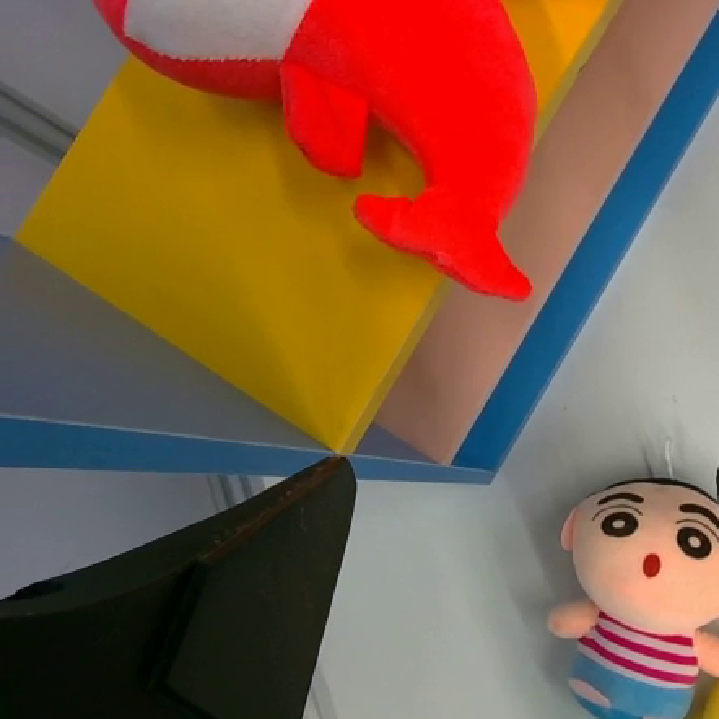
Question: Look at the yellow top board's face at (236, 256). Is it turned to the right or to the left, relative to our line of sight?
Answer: to the left

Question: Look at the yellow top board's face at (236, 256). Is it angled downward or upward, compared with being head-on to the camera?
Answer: upward

